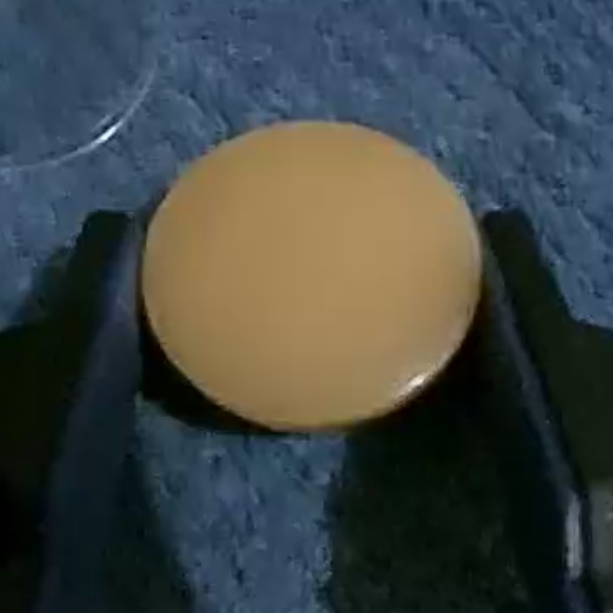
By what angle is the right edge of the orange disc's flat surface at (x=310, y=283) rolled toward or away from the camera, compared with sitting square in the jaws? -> Toward the camera by 4 degrees.
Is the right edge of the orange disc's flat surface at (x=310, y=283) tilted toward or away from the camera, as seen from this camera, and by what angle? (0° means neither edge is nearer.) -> Toward the camera by 4 degrees.
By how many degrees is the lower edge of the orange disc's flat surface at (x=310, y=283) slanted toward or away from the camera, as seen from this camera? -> Toward the camera by 20 degrees.
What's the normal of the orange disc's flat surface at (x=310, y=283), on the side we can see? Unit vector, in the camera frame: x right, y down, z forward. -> [-0.07, -0.32, -0.94]
